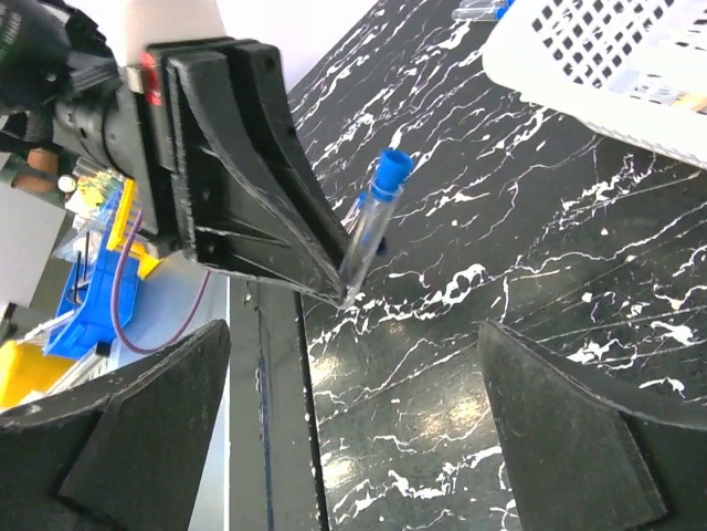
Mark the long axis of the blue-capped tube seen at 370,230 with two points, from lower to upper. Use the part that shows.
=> 342,306 and 398,151
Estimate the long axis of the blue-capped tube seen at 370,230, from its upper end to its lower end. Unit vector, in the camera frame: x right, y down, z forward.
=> [-0.25, 0.71, 0.66]
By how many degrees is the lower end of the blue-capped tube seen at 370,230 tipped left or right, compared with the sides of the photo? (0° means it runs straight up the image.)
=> left by 20 deg
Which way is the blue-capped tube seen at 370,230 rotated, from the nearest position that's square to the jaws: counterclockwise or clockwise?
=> clockwise
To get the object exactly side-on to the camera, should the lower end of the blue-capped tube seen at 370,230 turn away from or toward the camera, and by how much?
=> turn it toward the camera by 38 deg
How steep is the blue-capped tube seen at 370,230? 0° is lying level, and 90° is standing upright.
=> 33 deg
